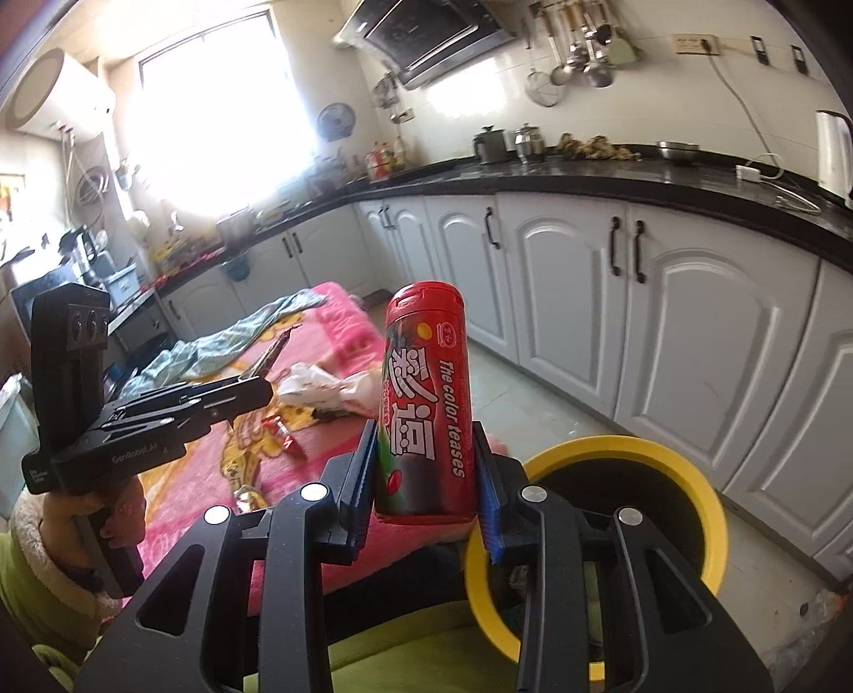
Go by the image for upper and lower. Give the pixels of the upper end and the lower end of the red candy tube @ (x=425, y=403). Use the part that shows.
(x=426, y=281) and (x=425, y=525)
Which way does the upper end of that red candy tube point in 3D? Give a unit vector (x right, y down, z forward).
(0.00, -0.85, 0.53)
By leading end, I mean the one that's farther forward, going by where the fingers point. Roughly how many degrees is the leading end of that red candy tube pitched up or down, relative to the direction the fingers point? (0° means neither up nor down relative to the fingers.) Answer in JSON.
{"direction": "up", "degrees": 44}
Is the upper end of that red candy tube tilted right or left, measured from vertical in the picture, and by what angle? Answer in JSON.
{"direction": "none", "degrees": 0}
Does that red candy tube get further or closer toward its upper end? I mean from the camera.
further
